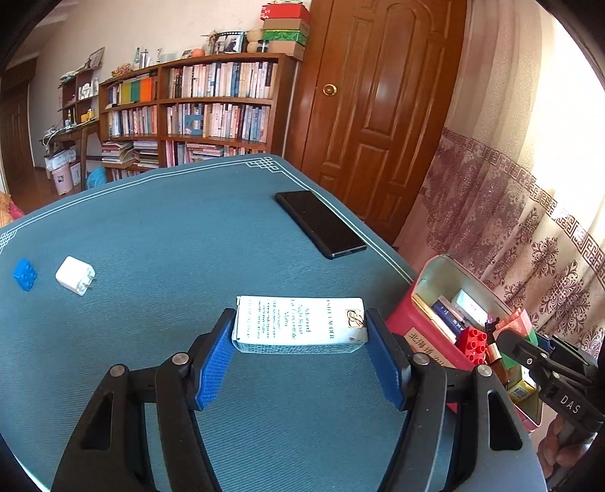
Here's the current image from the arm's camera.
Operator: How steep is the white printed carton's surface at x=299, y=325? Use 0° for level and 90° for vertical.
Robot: 13°
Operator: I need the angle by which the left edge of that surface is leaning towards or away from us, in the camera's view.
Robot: 8° towards us
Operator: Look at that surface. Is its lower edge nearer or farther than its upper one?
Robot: nearer
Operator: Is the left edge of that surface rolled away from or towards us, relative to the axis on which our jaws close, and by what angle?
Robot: 6° towards us
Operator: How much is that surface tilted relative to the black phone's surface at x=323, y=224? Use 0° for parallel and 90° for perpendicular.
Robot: 14°
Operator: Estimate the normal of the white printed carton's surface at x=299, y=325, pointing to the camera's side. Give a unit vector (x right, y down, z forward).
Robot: [0.14, -0.59, -0.80]
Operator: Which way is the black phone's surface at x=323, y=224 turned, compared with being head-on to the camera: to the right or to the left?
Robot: to the right
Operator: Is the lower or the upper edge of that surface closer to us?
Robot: the lower edge
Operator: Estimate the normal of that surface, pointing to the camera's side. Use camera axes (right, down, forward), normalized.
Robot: [0.21, -0.75, -0.63]
